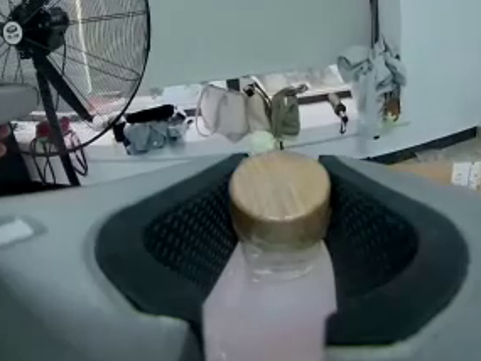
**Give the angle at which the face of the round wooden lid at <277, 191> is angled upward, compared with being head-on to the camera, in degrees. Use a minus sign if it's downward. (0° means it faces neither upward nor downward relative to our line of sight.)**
31

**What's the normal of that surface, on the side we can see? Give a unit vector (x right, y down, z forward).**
(-0.14, -0.56, -0.82)

